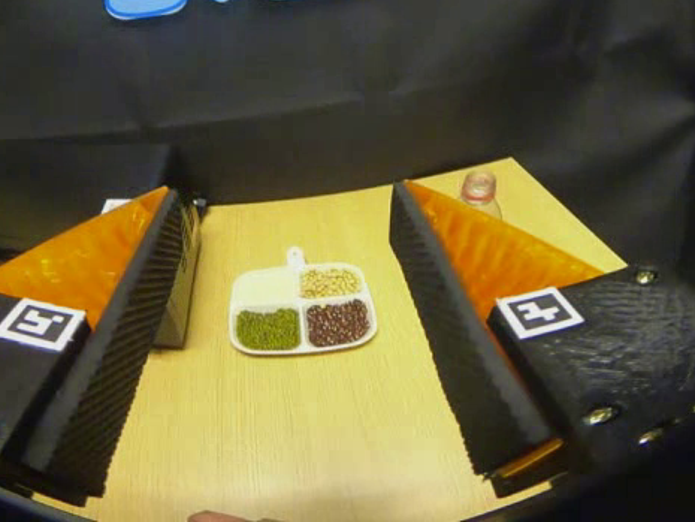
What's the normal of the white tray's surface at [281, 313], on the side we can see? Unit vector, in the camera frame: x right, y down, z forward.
x=-0.05, y=-0.65, z=-0.76

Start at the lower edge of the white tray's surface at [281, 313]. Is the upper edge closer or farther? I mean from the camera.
farther

